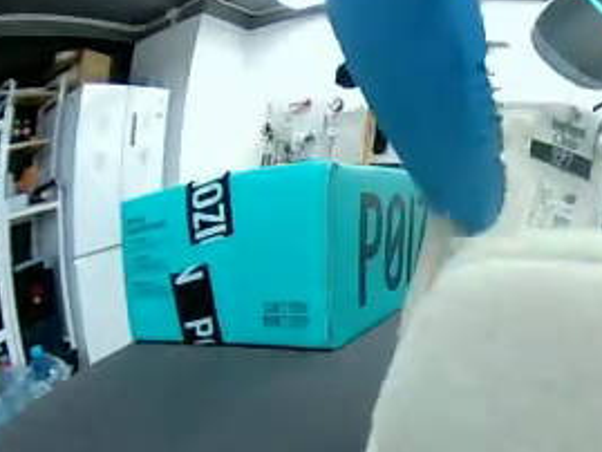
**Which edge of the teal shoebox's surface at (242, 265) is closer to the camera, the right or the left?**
The right edge.

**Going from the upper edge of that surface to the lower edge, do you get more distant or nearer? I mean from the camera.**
More distant.

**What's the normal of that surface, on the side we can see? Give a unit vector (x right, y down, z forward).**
[-0.53, 0.08, -0.84]

